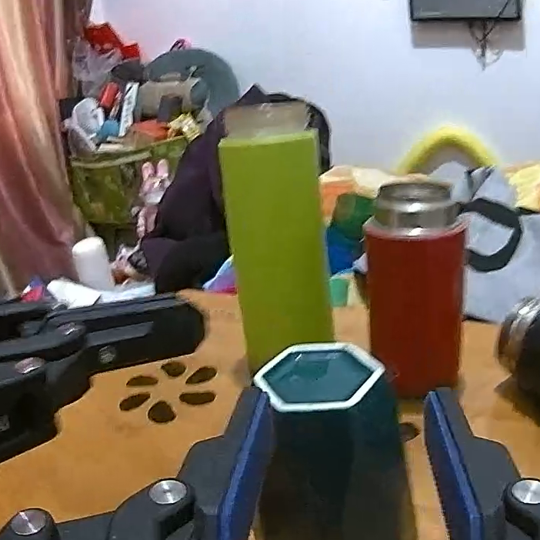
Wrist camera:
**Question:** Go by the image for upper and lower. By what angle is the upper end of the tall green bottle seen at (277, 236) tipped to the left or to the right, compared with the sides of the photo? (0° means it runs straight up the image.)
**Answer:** 7 degrees to the left

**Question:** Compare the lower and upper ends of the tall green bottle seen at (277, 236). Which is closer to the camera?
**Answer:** the upper end

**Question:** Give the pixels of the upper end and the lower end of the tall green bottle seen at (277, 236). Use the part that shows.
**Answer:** (263, 103) and (295, 369)

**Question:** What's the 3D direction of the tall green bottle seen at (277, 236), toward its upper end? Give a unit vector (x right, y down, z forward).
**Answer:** x=-0.13, y=-0.93, z=-0.34

